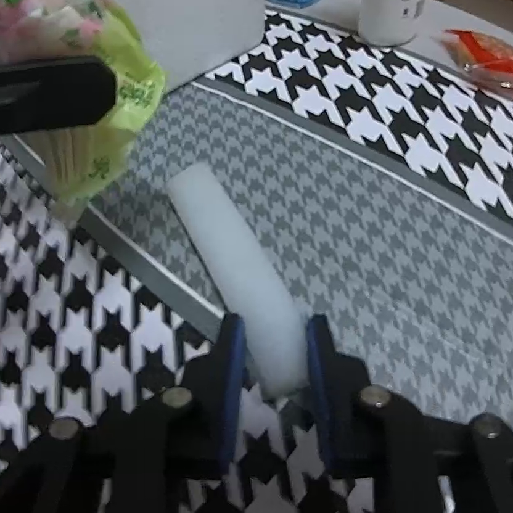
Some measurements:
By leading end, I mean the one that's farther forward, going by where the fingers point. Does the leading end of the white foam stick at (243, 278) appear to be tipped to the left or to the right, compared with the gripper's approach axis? To the left.
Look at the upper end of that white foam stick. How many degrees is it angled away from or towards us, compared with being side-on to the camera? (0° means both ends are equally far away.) 28° away from us.
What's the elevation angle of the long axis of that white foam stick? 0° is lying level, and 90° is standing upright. 2°.
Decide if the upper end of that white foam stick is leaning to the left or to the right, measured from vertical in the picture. To the left.
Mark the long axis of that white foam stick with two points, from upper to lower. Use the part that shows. (189, 166) and (301, 387)
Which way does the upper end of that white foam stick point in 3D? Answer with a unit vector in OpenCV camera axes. x=-0.42, y=-0.78, z=0.46
